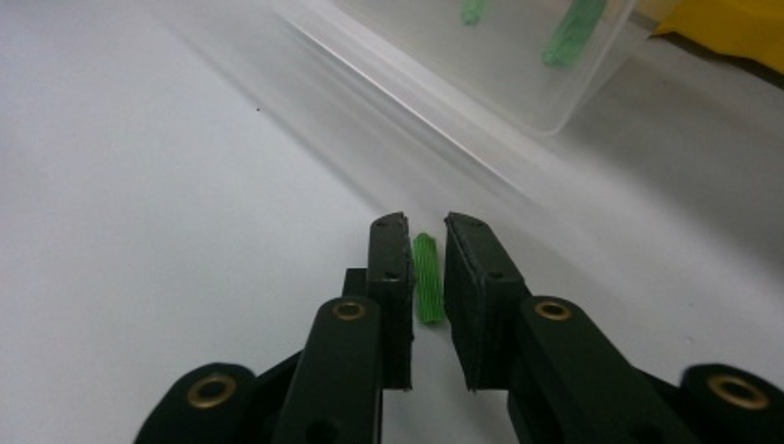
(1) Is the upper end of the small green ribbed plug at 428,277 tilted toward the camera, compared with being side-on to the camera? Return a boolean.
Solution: False
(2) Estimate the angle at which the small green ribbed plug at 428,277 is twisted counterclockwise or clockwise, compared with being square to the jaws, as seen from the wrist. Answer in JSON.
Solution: {"direction": "counterclockwise", "degrees": 6}
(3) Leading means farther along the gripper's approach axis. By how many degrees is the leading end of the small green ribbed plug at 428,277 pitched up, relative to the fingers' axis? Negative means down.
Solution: 48
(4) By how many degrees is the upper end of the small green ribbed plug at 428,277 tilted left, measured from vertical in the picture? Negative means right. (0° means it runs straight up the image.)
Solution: 7
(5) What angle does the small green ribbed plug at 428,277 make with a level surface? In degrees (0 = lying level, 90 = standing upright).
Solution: 1°.
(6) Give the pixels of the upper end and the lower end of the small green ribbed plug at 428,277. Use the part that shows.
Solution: 422,232 and 433,324
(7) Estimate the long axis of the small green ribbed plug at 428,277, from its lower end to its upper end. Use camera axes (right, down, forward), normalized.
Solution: x=-0.08, y=-0.91, z=0.41
